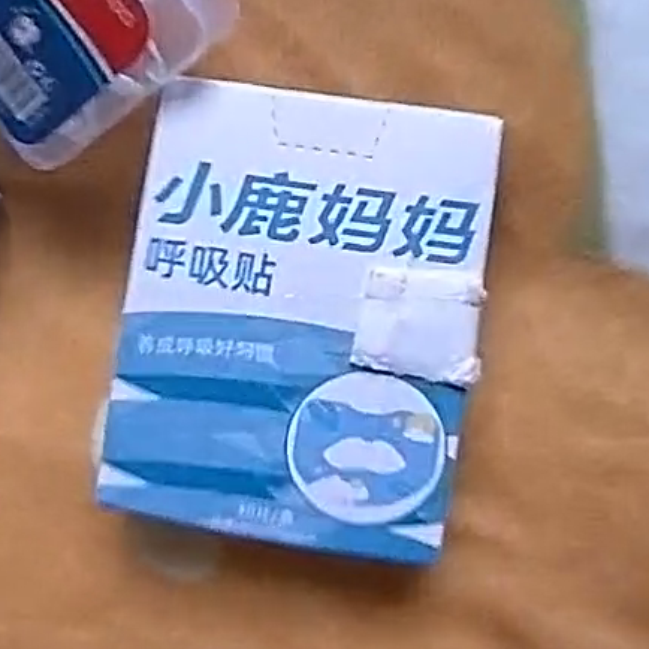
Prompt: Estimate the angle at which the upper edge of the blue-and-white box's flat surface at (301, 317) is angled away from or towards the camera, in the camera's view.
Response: 1 degree away from the camera

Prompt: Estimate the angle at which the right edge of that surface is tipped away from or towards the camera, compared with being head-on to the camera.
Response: 5 degrees towards the camera

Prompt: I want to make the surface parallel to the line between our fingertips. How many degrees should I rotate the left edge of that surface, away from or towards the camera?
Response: turn it 4 degrees towards the camera

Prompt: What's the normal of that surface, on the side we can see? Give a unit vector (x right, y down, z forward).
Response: x=-0.07, y=-0.01, z=-1.00

